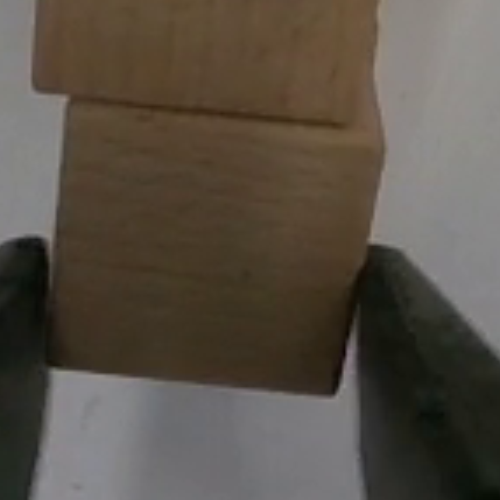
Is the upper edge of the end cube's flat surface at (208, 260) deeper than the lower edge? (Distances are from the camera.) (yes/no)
No
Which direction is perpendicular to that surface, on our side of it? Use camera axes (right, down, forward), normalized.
[0.01, 0.51, -0.86]
